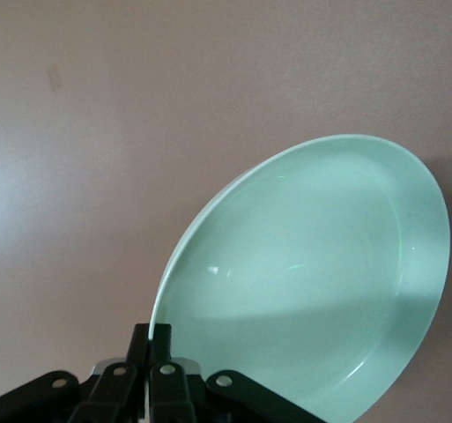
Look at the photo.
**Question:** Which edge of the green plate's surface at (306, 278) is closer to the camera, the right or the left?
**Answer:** The left edge

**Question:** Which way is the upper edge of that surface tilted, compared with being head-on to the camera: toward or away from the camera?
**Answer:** Toward the camera

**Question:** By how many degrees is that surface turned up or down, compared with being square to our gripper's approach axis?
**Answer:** Down by 14 degrees

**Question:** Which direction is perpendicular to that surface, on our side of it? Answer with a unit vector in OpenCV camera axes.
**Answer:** (0.39, 0.30, -0.87)

